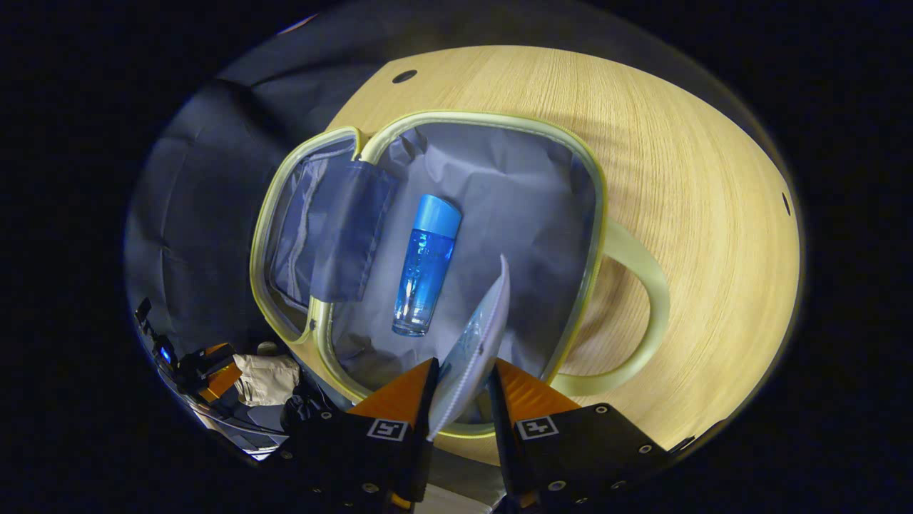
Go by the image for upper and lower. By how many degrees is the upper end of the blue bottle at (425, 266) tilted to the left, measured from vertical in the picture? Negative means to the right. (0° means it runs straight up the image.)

-13

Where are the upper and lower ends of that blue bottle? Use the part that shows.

(443, 197) and (410, 336)

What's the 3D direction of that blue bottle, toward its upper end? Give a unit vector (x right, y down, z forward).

[0.21, -0.98, 0.00]

